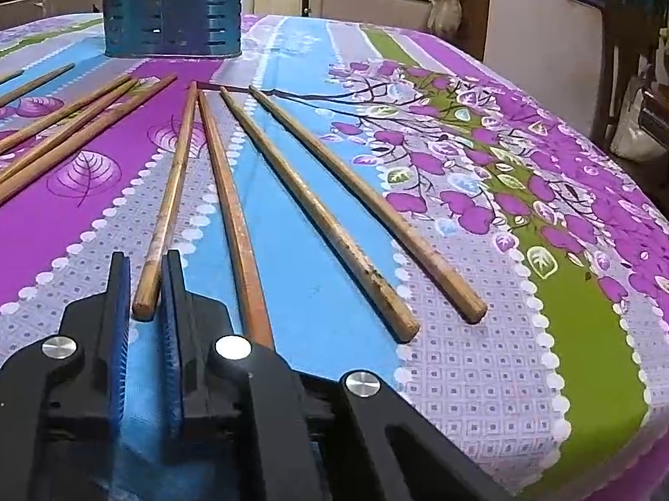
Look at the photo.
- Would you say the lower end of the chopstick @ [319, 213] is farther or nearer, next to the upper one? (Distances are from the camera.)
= Nearer.
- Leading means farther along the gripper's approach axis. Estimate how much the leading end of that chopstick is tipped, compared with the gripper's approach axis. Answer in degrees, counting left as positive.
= 5
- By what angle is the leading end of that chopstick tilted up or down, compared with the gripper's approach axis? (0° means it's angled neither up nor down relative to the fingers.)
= 10° up.
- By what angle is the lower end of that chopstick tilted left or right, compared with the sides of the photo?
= 38° right.
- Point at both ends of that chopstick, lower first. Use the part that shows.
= [411, 339] and [218, 91]
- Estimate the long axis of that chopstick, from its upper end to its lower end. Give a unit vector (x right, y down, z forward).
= (0.45, 0.60, -0.67)
